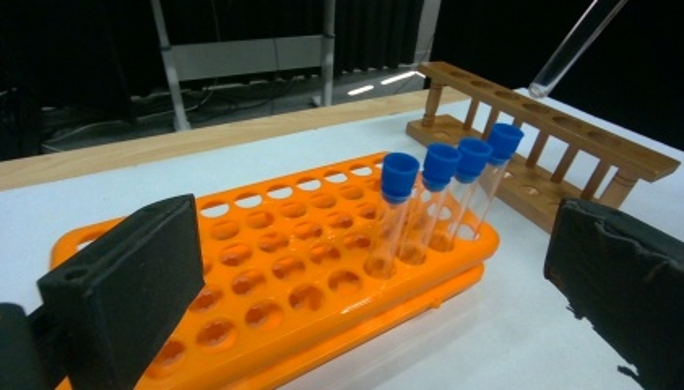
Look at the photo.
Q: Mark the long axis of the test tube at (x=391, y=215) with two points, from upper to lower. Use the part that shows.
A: (x=405, y=153) and (x=376, y=277)
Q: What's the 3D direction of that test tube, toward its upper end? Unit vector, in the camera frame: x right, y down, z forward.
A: [0.08, -0.76, -0.65]
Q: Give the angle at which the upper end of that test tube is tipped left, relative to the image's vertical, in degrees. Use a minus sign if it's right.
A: -13
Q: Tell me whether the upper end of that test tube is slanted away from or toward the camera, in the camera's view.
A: Toward the camera.
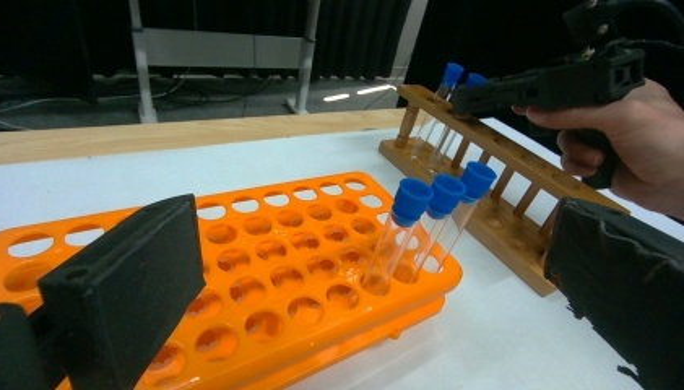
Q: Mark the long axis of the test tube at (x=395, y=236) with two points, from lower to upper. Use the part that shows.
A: (x=371, y=293) and (x=419, y=180)
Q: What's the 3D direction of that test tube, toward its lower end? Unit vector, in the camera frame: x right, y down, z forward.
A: [-0.21, 0.78, 0.60]
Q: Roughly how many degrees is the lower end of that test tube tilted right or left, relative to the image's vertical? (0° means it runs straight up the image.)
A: Left by 23°.
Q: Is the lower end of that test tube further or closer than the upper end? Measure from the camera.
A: Further.
